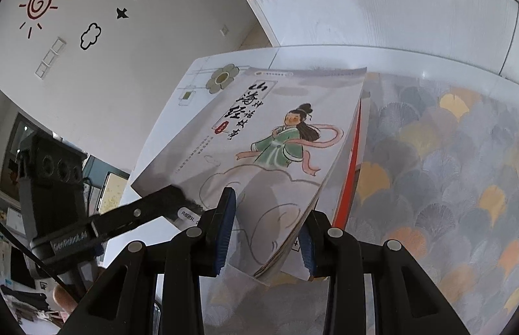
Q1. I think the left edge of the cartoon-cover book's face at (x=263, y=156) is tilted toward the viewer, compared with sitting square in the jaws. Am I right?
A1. no

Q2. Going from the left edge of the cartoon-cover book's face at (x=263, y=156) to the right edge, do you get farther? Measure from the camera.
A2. no

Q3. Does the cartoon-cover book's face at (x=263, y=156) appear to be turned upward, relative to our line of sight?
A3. yes

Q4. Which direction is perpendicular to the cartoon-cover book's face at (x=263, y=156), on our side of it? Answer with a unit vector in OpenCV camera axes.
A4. x=-0.30, y=-0.61, z=-0.73

